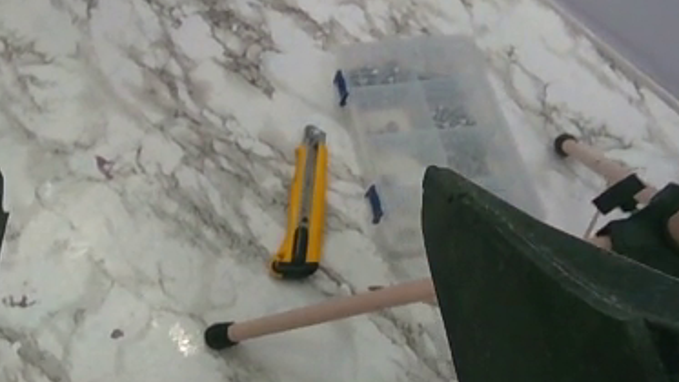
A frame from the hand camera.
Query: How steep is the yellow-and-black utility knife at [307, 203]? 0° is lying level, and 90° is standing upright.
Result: 2 degrees
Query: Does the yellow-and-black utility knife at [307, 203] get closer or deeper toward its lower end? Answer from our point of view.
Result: Closer
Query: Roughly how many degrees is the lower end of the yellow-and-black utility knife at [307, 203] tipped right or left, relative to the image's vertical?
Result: Left by 7 degrees
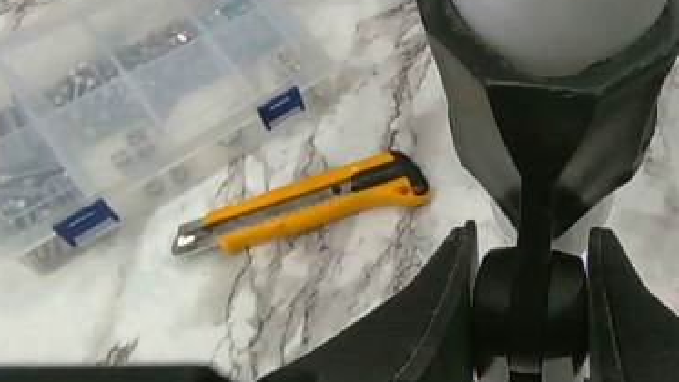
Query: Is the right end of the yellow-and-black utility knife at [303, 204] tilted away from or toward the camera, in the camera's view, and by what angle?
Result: Toward the camera by 6 degrees
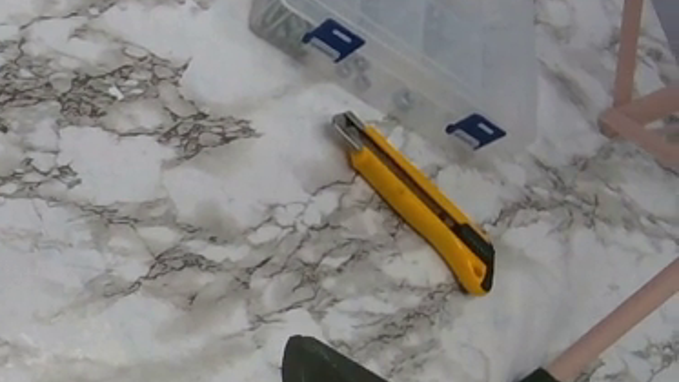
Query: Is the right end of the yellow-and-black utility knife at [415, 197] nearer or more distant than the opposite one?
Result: More distant
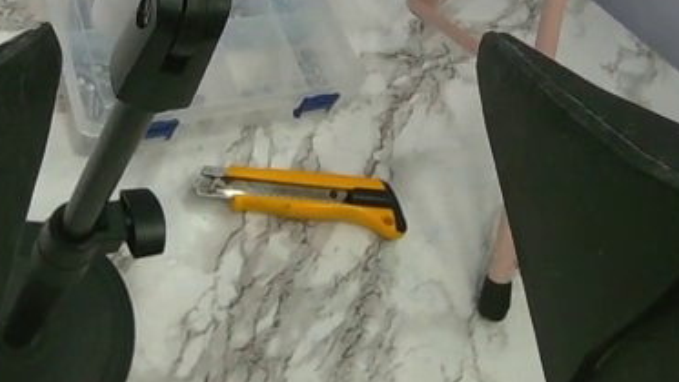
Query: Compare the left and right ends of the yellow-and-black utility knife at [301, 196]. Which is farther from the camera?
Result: The right end
